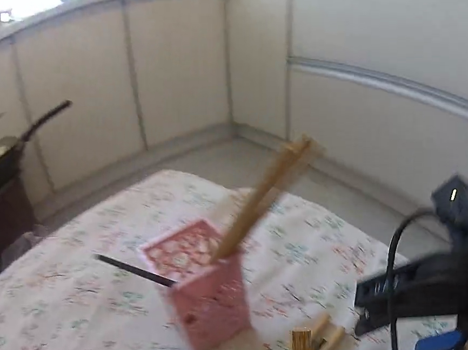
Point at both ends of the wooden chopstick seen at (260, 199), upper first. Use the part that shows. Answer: (309, 137) and (214, 264)
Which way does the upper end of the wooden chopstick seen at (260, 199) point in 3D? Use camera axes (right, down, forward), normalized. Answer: x=0.46, y=-0.73, z=-0.51
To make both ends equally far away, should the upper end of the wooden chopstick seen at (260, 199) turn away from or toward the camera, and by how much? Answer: Turn it 34° away from the camera.
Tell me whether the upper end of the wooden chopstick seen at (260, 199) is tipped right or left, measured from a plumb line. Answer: Right.
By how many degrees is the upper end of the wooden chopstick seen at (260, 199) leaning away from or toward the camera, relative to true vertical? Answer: 9° toward.
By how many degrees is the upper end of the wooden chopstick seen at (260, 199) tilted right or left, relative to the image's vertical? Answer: 37° right.
